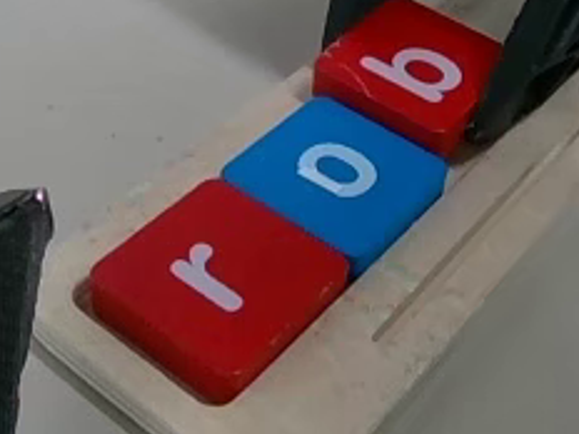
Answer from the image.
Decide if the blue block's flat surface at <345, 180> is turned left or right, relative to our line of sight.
right
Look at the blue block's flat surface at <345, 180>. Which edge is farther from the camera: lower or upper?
upper
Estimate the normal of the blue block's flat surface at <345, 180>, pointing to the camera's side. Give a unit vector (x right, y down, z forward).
[0.07, -0.68, -0.73]
